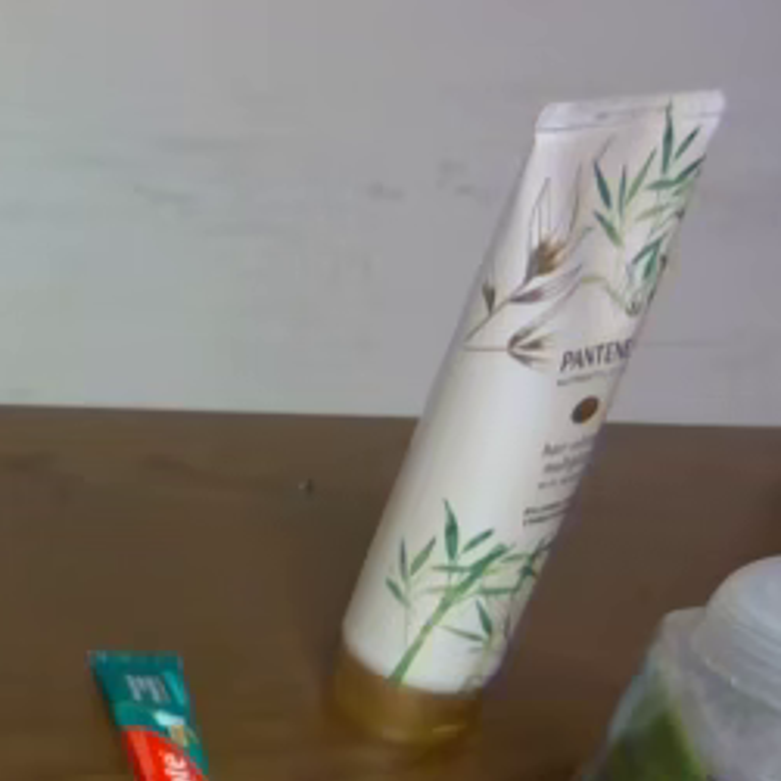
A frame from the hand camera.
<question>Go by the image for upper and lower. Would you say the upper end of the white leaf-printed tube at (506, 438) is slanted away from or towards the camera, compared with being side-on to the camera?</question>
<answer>towards</answer>
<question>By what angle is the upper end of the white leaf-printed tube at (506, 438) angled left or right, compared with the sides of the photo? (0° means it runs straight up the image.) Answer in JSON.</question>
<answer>{"direction": "right", "degrees": 23}</answer>
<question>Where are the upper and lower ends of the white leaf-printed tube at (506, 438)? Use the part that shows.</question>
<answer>(655, 89) and (381, 733)</answer>
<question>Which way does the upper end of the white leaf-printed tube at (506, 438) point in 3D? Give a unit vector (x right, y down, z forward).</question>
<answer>x=0.25, y=-0.92, z=-0.30</answer>
